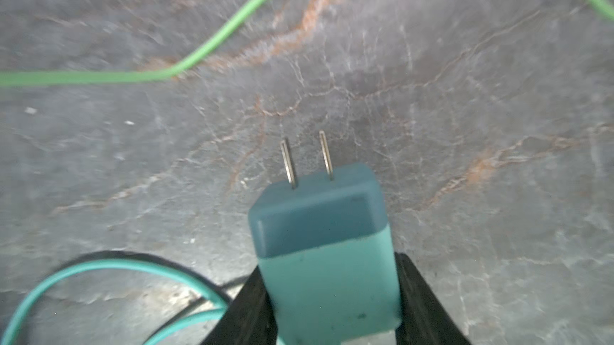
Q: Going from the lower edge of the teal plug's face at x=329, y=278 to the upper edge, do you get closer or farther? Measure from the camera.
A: closer
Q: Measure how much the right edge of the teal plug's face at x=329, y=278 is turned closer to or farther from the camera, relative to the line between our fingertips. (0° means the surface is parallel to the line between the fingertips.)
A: farther from the camera by 2 deg
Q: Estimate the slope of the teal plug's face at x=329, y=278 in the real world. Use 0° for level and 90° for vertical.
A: 7 deg
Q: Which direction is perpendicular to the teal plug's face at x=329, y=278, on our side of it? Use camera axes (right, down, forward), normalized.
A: x=-0.07, y=0.26, z=-0.96
